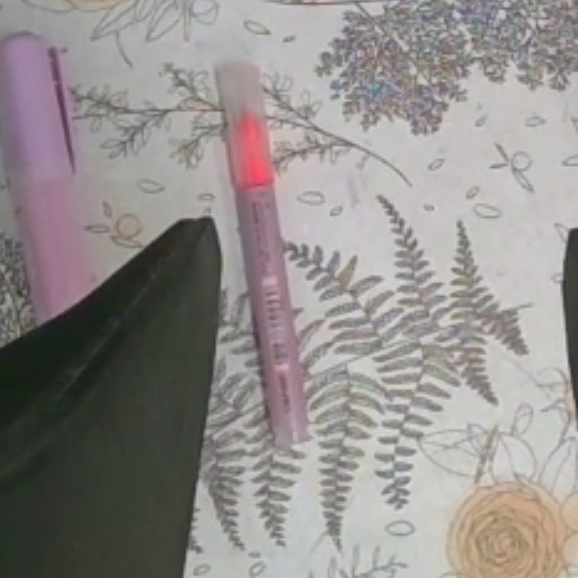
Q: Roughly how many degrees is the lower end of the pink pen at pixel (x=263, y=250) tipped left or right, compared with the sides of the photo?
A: 8° right.
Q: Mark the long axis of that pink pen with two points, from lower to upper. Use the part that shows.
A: (x=291, y=445) and (x=236, y=62)
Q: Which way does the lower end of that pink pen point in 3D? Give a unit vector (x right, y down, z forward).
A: (0.15, 0.99, 0.01)
